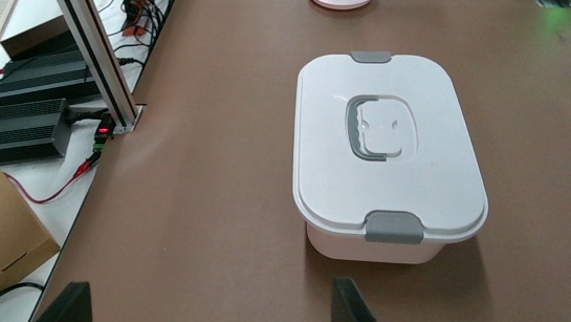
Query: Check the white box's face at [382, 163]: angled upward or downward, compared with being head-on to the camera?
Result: Up.
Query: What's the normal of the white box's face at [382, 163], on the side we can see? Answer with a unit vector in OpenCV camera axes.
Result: (0.00, -0.58, -0.82)
